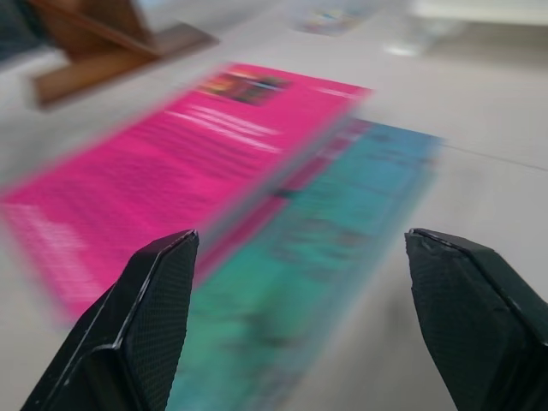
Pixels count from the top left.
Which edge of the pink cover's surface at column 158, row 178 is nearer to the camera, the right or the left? The right edge.
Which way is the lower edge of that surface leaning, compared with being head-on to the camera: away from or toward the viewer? Toward the viewer.
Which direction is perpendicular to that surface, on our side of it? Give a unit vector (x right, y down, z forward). x=-0.19, y=-0.69, z=-0.70
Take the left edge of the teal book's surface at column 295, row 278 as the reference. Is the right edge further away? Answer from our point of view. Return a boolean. False
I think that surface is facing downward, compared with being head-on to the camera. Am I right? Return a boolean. False
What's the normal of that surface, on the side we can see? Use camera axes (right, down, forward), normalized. x=-0.21, y=-0.76, z=-0.61
